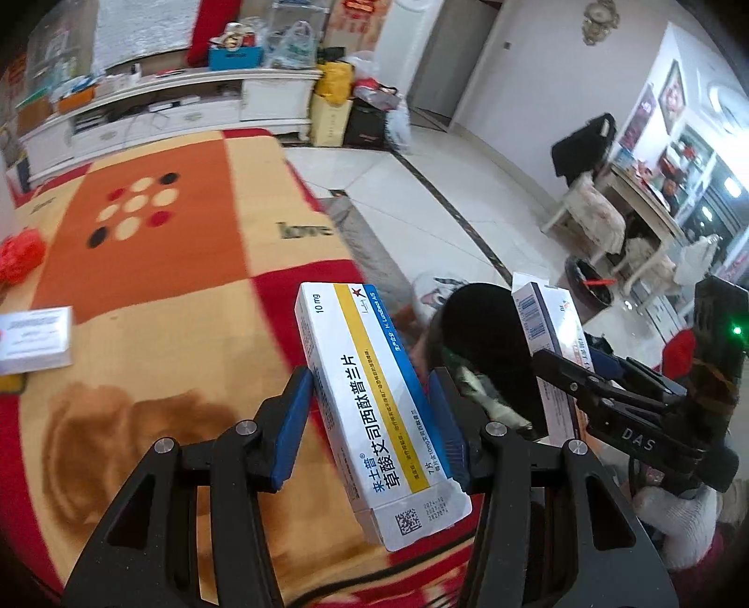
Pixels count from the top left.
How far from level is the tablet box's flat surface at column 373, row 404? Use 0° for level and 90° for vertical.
2°
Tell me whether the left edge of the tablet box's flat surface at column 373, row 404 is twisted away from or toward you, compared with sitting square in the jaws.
Toward me
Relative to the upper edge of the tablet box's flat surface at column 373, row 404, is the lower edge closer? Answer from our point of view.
Yes
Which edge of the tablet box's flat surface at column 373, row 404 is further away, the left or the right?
The right edge
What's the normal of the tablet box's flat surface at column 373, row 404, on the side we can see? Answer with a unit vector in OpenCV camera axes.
[0.32, -0.61, -0.73]
